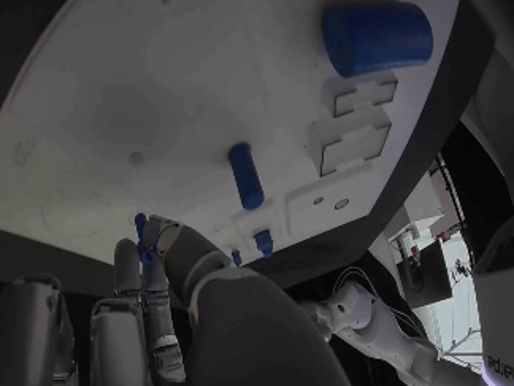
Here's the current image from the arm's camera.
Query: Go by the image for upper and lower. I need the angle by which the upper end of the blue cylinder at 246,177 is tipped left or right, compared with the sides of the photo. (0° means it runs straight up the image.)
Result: left by 17°
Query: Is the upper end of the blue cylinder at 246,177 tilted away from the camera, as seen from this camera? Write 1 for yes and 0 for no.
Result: 1
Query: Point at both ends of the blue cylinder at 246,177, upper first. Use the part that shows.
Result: 236,145 and 255,208
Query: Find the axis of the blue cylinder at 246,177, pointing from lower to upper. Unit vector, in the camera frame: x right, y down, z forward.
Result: x=-0.31, y=-0.84, z=0.45
